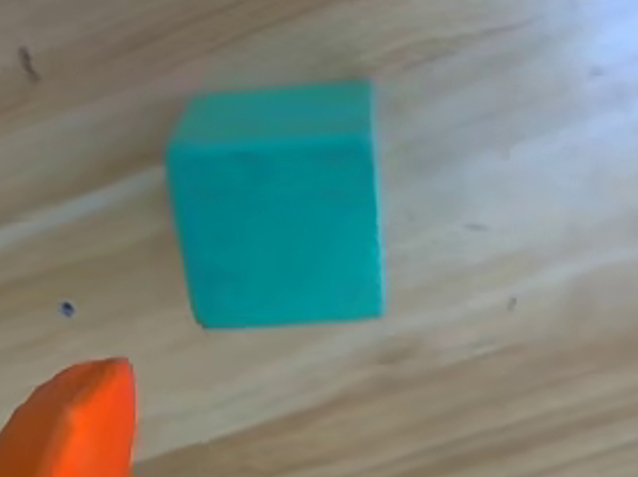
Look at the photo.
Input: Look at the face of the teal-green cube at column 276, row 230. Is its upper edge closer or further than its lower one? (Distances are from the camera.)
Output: Closer
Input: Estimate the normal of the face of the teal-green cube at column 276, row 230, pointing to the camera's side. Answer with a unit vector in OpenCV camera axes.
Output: x=-0.06, y=0.40, z=-0.92
